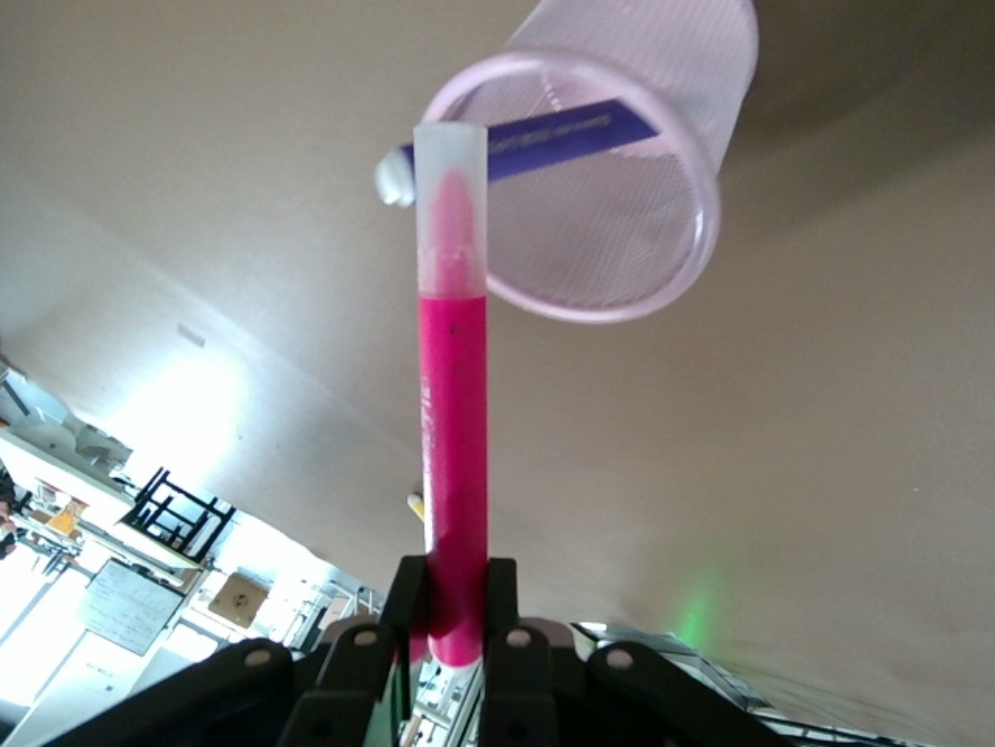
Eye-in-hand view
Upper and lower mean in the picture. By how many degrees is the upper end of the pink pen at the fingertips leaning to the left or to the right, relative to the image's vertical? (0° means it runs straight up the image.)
2° to the left

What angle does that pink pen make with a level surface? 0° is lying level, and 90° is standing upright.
36°

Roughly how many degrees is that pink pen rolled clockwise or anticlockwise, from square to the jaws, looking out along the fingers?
0°

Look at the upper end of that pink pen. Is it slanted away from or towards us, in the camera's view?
towards us

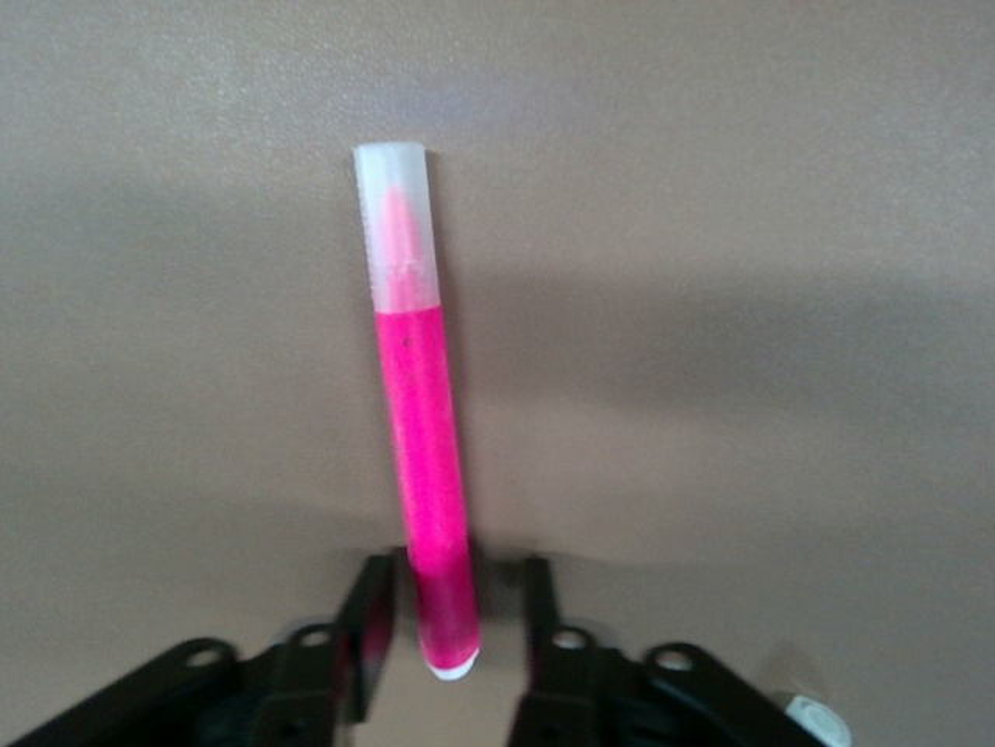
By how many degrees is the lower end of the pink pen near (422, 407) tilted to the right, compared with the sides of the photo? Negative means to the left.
7

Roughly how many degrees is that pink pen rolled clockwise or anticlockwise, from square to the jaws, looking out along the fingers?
5° anticlockwise

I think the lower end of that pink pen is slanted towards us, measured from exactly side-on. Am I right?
no

